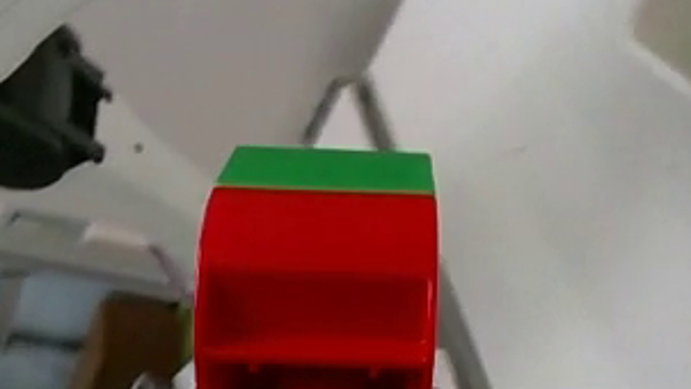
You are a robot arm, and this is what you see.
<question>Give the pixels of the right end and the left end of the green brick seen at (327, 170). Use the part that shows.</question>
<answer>(434, 176) and (218, 164)</answer>
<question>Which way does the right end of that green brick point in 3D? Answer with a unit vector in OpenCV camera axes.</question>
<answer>[0.99, 0.06, -0.09]</answer>
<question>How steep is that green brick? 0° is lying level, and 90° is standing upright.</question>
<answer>61 degrees</answer>
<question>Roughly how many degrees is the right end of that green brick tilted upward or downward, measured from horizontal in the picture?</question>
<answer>3 degrees down</answer>
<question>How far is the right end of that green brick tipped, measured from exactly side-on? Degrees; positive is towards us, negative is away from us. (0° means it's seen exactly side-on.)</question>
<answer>7</answer>
